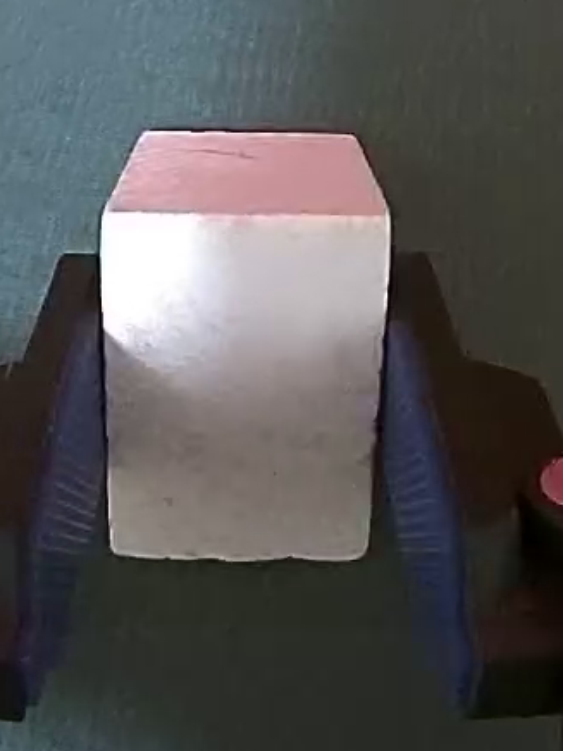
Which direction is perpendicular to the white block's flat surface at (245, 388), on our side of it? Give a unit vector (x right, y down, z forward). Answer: x=-0.02, y=0.44, z=-0.90
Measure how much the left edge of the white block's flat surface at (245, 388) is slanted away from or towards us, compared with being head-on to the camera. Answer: away from us by 3°
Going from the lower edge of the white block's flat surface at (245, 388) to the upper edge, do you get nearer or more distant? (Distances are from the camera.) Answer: nearer
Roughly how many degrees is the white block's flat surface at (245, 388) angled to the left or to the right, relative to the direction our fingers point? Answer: to the left by 3°
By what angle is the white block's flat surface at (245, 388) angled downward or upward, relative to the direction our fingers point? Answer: upward by 9°
